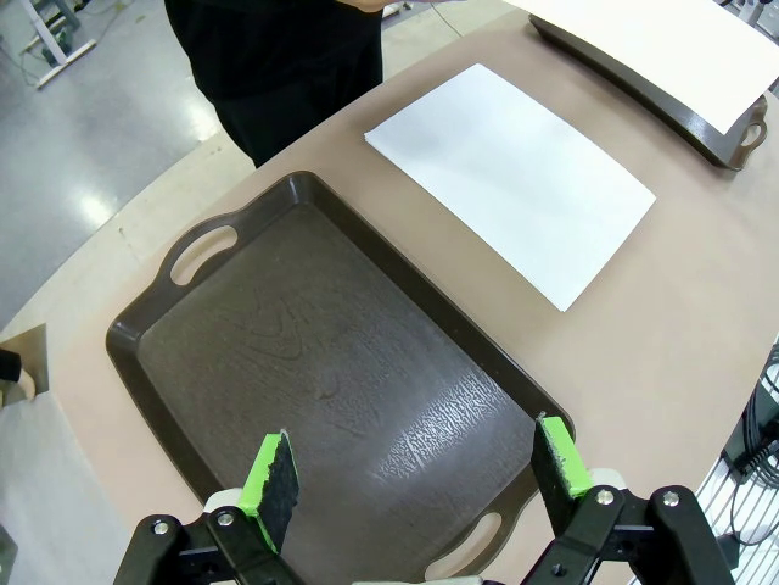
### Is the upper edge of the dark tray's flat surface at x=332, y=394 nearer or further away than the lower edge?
further away

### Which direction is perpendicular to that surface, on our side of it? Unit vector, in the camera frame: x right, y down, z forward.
x=-0.03, y=-0.36, z=-0.93

